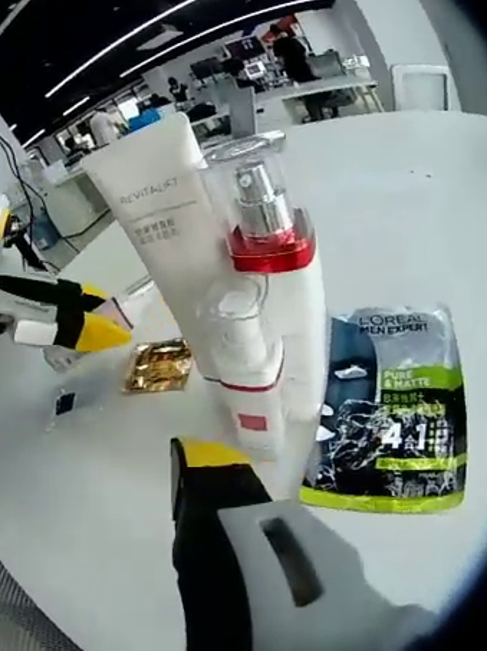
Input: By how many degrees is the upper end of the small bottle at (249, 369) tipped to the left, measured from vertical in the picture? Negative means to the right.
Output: 14
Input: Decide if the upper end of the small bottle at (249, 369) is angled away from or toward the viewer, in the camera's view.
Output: Toward.
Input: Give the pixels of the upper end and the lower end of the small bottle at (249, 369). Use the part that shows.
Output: (222, 280) and (267, 460)
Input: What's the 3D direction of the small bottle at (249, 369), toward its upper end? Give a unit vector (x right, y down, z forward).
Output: [-0.25, -0.78, -0.57]
